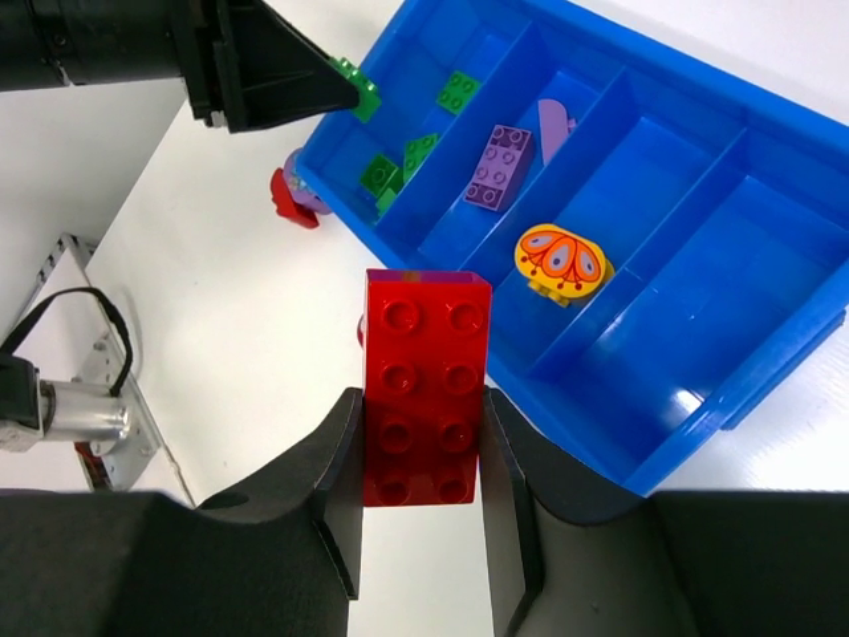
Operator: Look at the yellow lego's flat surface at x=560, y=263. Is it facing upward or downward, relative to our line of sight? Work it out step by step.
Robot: Normal (right, down, forward): (-0.51, -0.17, -0.85)
Result: up
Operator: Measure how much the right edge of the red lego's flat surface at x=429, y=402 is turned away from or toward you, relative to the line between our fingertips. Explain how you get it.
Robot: Normal (right, down, forward): (0.10, 0.22, -0.97)
Line between the fingertips: (1.00, -0.01, -0.01)
Result: away by 6°
